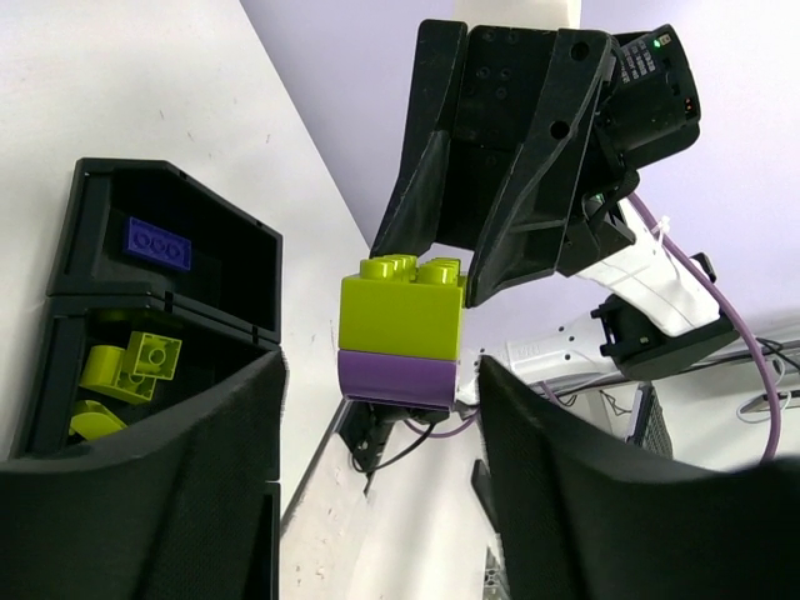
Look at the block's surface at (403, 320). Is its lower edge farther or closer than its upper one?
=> Farther
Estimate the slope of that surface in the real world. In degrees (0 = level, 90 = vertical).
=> 76 deg
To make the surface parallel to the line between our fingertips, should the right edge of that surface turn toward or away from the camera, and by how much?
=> Turn it 8 deg away from the camera
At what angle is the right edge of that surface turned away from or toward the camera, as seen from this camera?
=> 8 deg toward
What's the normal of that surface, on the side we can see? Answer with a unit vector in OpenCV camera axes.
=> x=-0.14, y=0.15, z=-0.98
